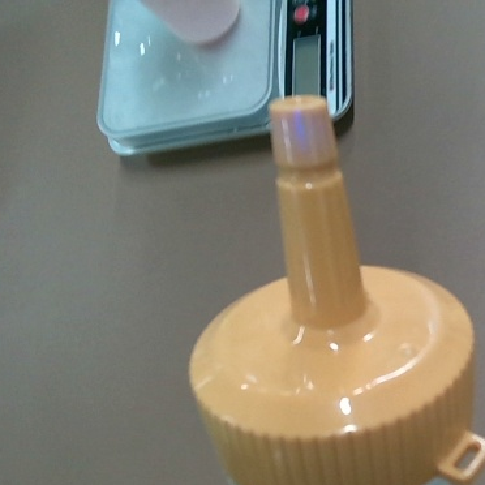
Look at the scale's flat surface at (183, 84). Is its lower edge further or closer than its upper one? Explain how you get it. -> Normal (right, down, forward): [-0.47, -0.31, -0.82]
Result: closer
